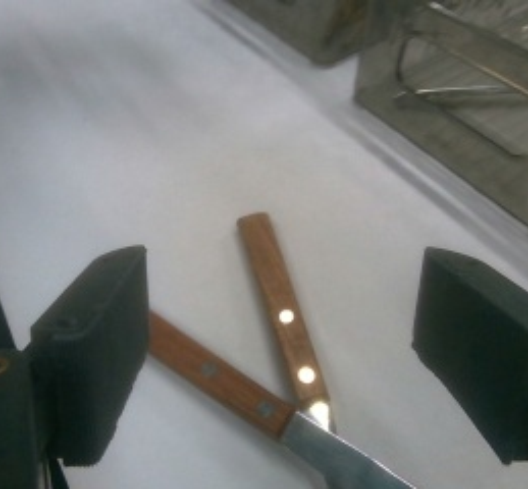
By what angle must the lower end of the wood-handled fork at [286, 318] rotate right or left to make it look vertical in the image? turn it 19° left
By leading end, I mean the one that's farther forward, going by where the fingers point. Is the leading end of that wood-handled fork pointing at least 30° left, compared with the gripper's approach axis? no
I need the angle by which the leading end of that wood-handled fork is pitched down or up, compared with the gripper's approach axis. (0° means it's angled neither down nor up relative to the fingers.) 34° up
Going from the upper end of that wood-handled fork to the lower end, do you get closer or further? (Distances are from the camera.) closer
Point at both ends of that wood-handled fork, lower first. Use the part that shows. [324, 432] and [250, 214]
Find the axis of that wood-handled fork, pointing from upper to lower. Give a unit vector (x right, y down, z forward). x=0.26, y=0.76, z=-0.59
